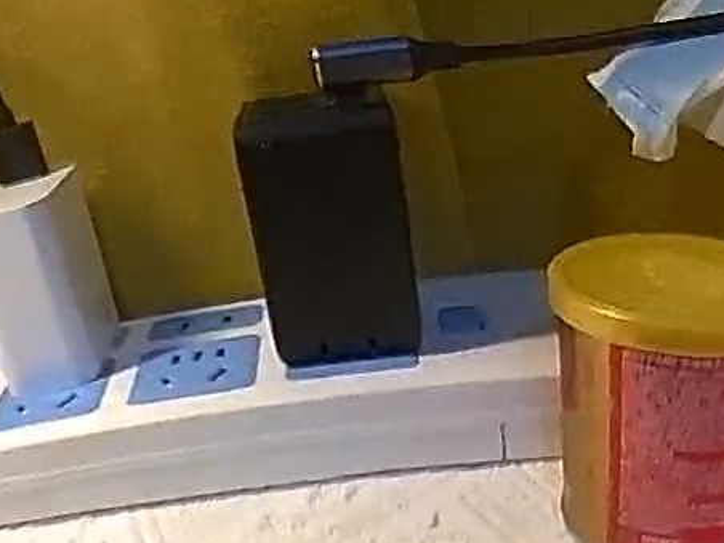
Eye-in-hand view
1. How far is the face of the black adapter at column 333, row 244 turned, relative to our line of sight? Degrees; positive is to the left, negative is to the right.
2
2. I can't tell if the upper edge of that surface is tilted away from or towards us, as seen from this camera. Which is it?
Towards us
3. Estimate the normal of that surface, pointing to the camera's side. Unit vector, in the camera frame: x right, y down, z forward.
x=0.00, y=0.34, z=-0.94
